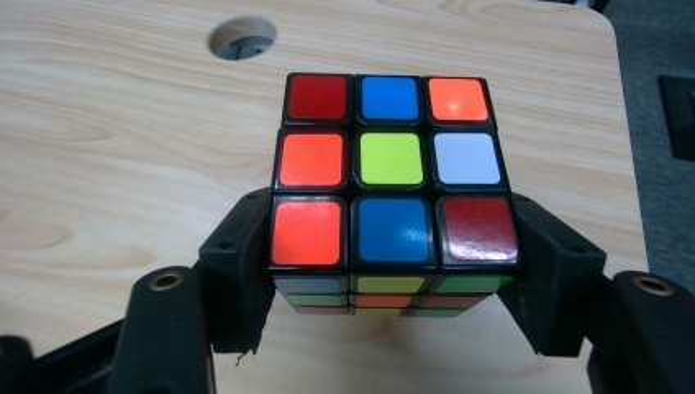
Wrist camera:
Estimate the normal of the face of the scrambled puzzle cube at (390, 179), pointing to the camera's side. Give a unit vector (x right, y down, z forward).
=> x=-0.02, y=-0.40, z=-0.92
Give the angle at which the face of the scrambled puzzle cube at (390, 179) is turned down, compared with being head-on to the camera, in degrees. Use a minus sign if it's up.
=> -26
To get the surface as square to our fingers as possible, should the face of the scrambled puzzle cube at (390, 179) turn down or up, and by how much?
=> turn it 42° down
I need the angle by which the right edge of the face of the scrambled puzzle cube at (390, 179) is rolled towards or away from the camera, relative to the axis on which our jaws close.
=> 2° towards
